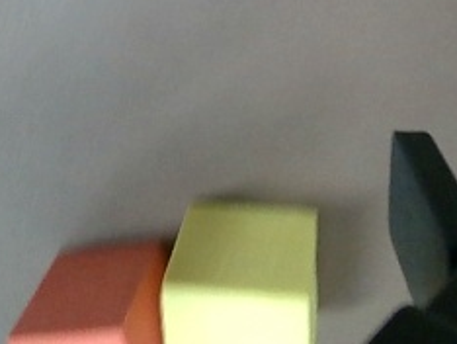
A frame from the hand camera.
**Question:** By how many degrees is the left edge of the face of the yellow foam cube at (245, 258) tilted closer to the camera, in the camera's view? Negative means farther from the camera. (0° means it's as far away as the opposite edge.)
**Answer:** -2

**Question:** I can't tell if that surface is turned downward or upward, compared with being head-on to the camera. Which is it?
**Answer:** up

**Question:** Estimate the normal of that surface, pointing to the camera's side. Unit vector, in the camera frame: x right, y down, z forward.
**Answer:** (-0.04, -0.81, -0.58)

